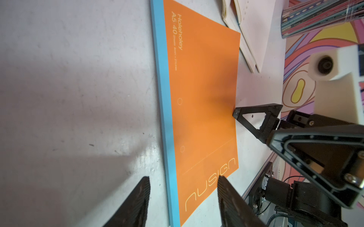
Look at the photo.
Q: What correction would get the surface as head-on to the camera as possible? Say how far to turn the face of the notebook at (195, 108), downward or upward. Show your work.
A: Normal (right, down, forward): (0.68, 0.09, -0.73)
Result: Turn it 6° up.
